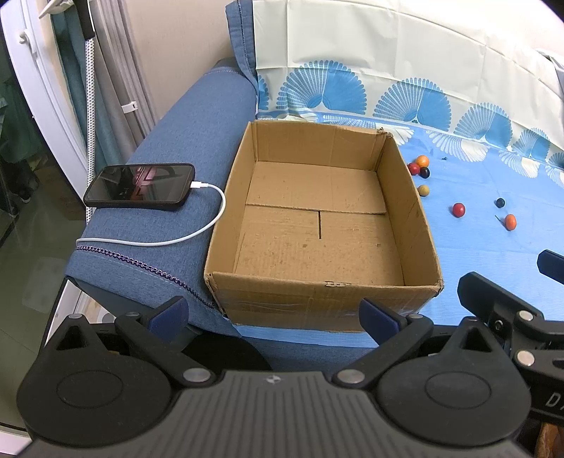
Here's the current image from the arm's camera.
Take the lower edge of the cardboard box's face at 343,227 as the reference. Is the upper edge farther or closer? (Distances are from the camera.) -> Farther.
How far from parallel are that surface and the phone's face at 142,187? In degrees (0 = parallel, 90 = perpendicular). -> 5 deg.
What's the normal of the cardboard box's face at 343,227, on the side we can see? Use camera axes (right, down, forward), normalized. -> x=0.00, y=-0.62, z=-0.79
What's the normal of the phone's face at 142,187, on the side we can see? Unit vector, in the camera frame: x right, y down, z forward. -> x=0.09, y=-0.59, z=-0.80
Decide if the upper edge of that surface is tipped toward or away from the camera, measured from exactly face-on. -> Away from the camera.
